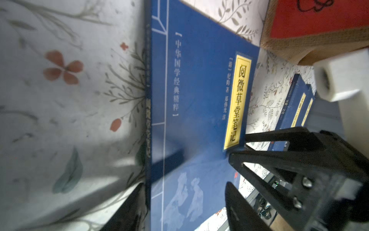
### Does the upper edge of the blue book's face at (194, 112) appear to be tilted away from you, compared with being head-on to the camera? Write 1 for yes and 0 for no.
0

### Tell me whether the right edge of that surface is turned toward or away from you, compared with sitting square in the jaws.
away

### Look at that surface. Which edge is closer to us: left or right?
left

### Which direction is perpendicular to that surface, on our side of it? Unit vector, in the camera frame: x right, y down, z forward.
x=0.61, y=0.22, z=-0.76

